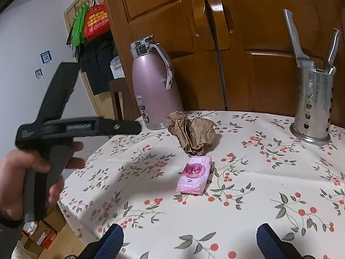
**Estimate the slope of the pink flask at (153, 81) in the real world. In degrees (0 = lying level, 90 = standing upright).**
78 degrees

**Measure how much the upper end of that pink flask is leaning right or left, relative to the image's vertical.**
left by 8 degrees

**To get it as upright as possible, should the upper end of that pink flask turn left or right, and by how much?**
turn it left by 8 degrees

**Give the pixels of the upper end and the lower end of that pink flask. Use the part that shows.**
(147, 35) and (161, 128)

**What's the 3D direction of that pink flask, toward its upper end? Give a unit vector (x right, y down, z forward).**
(-0.15, -0.95, -0.26)

